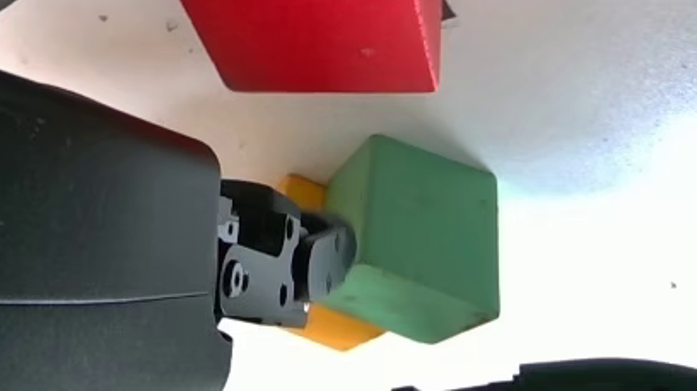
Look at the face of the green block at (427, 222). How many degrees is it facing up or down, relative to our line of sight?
21 degrees up.
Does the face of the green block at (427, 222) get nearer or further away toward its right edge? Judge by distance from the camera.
Further away.
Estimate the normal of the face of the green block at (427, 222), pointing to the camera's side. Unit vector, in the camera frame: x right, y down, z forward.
x=0.43, y=-0.34, z=-0.84
